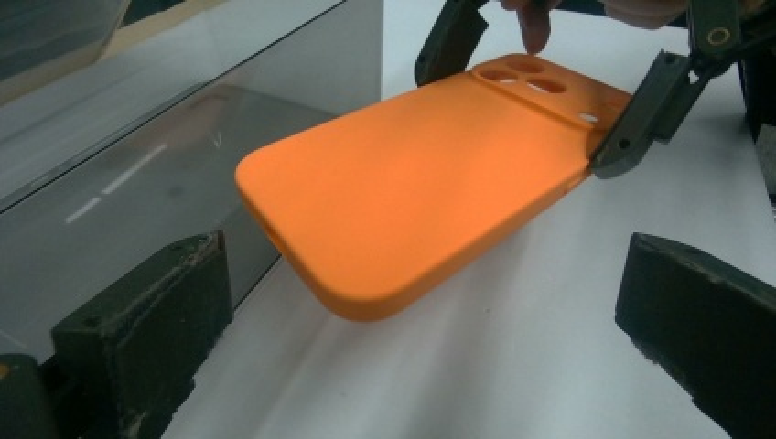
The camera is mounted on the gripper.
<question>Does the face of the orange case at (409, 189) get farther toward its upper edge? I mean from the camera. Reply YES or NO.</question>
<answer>YES</answer>
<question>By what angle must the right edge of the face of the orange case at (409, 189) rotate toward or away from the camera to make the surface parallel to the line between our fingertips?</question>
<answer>0 deg.</answer>
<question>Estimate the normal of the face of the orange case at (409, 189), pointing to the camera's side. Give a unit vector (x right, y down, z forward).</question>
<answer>x=0.00, y=-0.70, z=-0.72</answer>
